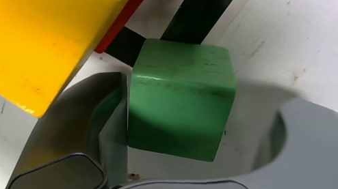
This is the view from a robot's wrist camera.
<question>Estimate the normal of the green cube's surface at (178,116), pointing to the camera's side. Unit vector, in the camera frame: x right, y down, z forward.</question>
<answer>(-0.07, 0.44, -0.89)</answer>
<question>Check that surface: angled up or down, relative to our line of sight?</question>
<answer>Down</answer>
